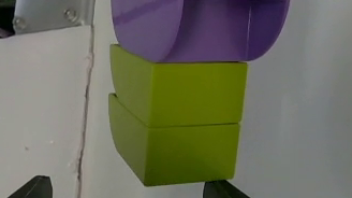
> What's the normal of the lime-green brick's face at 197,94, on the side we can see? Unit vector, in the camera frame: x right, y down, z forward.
(0.30, 0.37, -0.88)
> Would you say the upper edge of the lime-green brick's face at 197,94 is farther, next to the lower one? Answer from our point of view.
No.
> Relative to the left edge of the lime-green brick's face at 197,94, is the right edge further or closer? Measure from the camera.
Further.
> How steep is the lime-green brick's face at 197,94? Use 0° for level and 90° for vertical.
53°.
